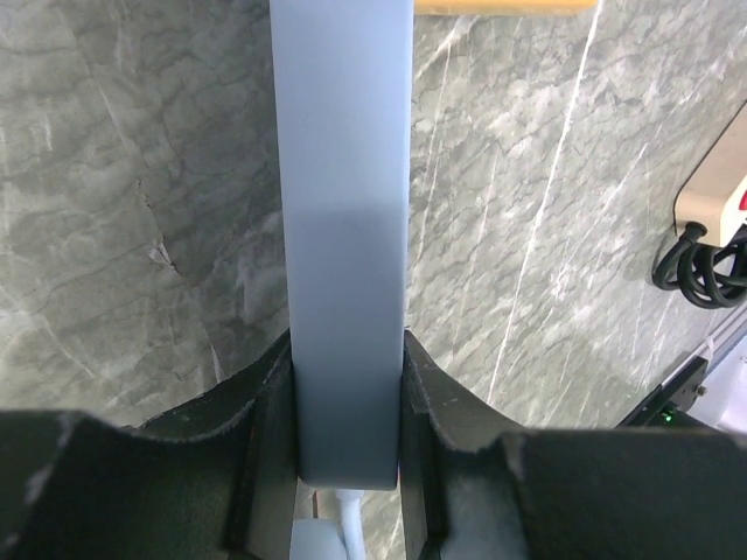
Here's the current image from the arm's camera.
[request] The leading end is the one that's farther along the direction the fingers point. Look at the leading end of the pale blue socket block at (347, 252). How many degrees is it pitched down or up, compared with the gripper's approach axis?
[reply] up by 60 degrees
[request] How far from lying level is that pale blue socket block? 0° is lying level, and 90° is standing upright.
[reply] 5 degrees
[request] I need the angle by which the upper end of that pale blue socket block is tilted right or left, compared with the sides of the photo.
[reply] left by 2 degrees
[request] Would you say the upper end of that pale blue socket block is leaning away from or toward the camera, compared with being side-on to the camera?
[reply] toward the camera
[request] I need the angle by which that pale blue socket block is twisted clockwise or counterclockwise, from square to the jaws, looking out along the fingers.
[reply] counterclockwise by 1 degree
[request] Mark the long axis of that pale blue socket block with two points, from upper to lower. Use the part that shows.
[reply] (339, 0) and (355, 488)
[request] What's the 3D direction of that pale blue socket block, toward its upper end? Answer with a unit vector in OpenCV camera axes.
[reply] [-0.01, -0.94, -0.34]
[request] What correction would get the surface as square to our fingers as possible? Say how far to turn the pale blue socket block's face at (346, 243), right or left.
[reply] turn it left by 1 degree
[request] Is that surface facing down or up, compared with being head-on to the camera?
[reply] down
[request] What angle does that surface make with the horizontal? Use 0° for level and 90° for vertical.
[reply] 35 degrees
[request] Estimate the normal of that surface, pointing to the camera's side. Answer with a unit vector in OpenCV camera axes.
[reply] [0.01, 0.34, -0.94]
